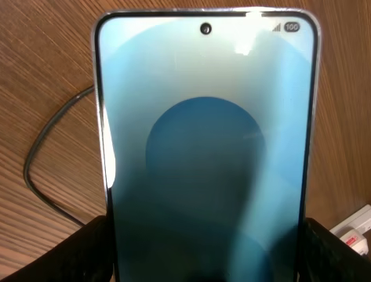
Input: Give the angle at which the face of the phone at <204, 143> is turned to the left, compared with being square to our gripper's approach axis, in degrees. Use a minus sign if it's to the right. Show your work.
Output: Normal (right, down, forward): x=-0.07, y=0.23, z=-0.97
Fingers: x=0.08, y=-0.44, z=0.90
Result: -1
